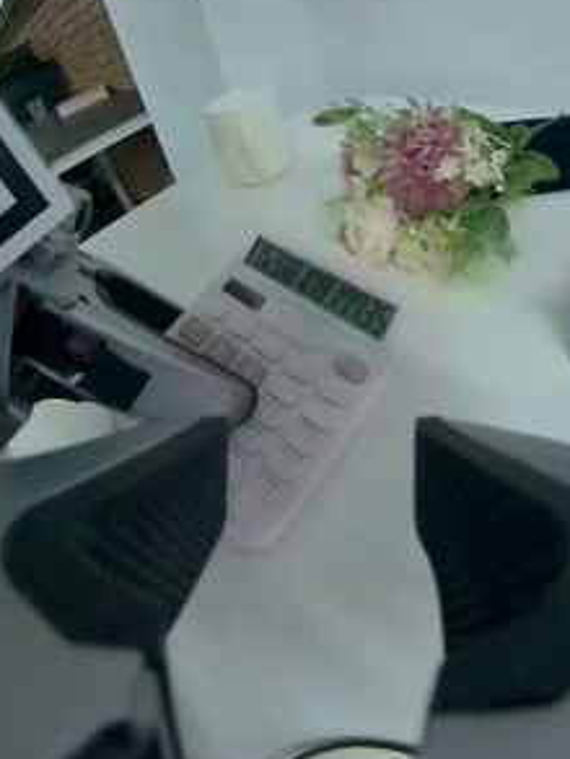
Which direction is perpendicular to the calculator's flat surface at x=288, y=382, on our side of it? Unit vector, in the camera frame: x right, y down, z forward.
(-0.13, -0.09, -0.99)
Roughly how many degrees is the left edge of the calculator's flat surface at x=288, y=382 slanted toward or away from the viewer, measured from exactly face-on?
Away by 7°.
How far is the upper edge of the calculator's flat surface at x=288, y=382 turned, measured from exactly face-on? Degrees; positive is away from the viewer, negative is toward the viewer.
5
